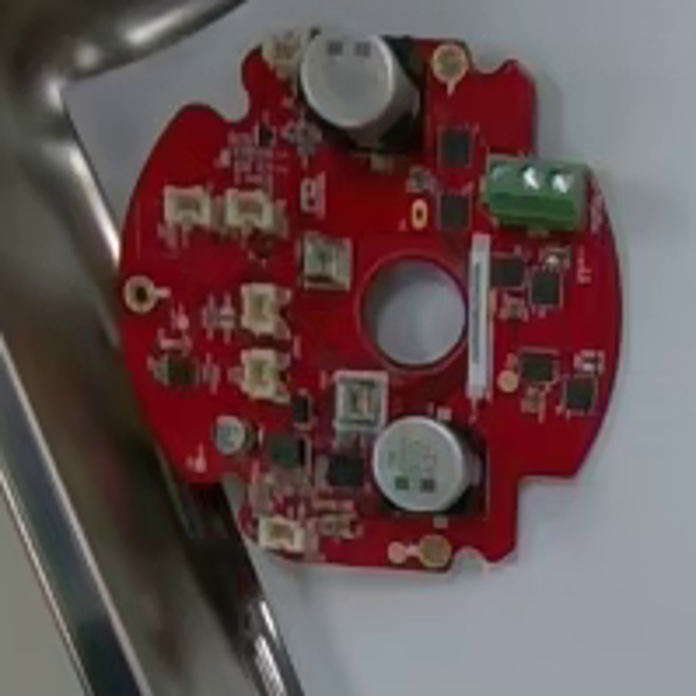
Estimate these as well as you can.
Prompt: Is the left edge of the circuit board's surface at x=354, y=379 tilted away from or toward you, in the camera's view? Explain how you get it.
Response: Normal (right, down, forward): x=-0.31, y=-0.12, z=-0.95
Result: Away from me.

